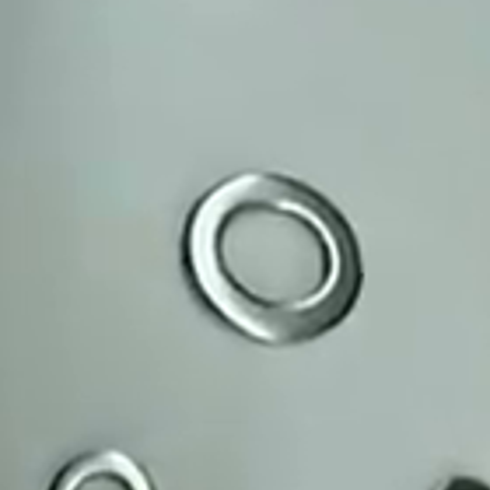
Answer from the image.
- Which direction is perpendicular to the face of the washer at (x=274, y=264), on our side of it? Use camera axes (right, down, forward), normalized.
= x=0.23, y=-0.45, z=-0.87
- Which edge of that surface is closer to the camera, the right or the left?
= The left edge
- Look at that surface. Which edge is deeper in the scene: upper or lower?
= The upper edge
